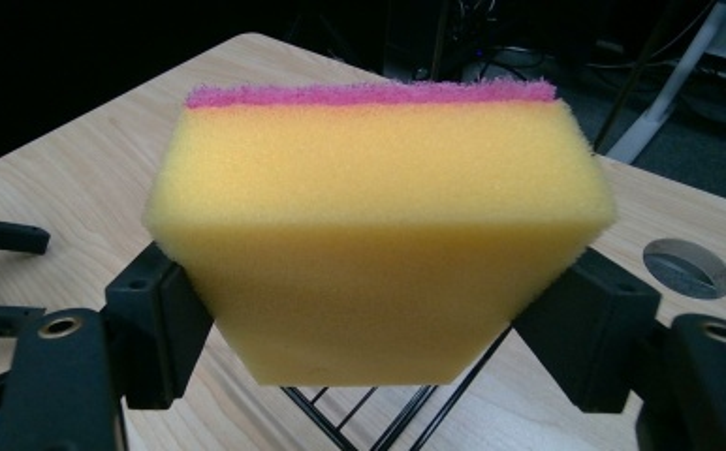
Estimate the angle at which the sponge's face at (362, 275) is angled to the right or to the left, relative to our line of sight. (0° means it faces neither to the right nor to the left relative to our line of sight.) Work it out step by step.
Normal (right, down, forward): (0.02, 0.83, -0.56)
Result: 2° right
